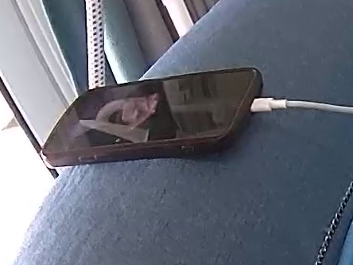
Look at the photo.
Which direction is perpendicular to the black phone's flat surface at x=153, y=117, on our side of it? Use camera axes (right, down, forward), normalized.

[-0.36, -0.75, -0.55]

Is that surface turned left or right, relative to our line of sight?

Left

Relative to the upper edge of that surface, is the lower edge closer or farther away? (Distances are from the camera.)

Closer

